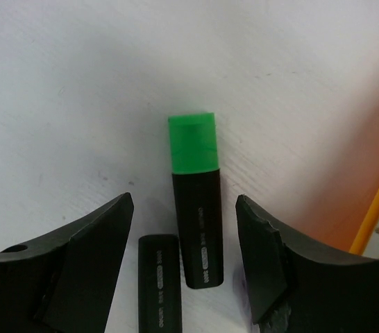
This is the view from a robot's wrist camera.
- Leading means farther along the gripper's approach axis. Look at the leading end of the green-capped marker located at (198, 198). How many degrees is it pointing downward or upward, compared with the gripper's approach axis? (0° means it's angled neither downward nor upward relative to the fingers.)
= 51° upward
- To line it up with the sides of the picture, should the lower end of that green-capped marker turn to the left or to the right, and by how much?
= turn it 4° to the left
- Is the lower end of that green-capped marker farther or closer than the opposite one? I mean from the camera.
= farther
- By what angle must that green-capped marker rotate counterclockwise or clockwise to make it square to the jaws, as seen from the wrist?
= turn it 6° clockwise
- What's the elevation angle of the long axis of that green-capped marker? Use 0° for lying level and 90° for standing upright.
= 3°
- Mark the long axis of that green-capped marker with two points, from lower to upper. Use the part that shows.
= (204, 288) and (191, 114)
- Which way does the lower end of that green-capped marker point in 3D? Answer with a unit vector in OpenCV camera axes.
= [0.08, 0.98, 0.20]
